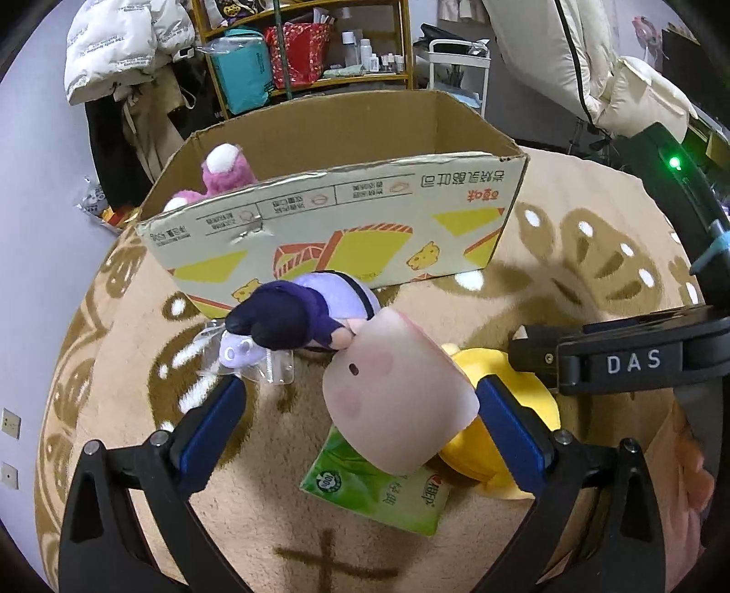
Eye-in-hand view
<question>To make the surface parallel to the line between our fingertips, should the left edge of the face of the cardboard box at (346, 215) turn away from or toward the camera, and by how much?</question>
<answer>Turn it away from the camera by 11°.</answer>
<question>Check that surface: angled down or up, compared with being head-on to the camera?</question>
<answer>Down.</answer>
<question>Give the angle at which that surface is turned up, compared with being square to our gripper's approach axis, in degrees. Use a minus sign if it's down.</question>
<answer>-42</answer>
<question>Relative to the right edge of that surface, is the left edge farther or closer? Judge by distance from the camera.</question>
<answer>Closer.</answer>
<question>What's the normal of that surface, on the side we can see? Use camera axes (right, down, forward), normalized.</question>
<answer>x=0.20, y=0.82, z=-0.53</answer>
